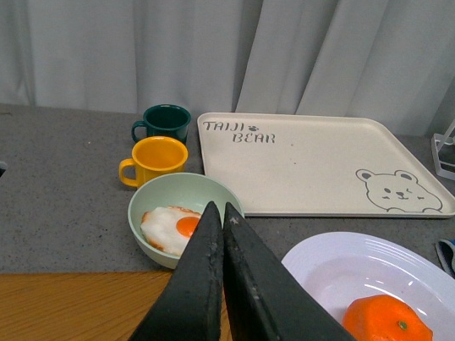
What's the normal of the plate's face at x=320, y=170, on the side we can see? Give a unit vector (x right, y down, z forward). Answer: (0.14, -0.77, -0.63)
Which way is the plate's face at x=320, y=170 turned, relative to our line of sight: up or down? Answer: up
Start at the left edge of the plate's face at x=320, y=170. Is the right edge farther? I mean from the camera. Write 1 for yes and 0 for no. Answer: 1
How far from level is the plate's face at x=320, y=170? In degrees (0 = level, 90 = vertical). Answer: 2 degrees
